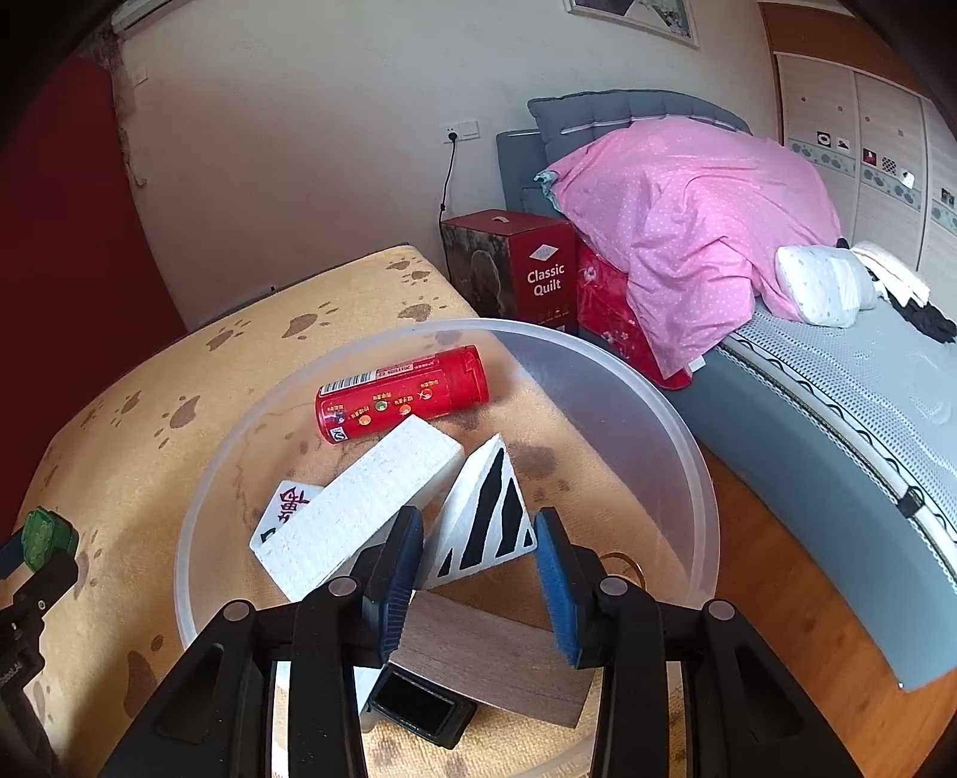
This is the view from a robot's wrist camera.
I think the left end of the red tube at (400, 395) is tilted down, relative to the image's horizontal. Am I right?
yes

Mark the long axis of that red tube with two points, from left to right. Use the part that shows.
(316, 420) and (484, 372)

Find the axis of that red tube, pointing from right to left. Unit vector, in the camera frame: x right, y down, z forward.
x=-0.96, y=0.26, z=-0.06

